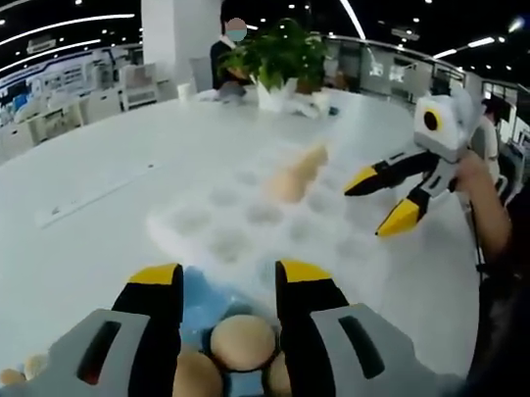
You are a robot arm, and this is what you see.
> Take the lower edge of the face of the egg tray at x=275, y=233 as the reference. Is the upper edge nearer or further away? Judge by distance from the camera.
further away
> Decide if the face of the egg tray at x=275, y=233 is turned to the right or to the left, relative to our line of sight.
to the right
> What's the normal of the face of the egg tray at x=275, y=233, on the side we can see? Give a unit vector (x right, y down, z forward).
(0.08, -0.79, -0.60)
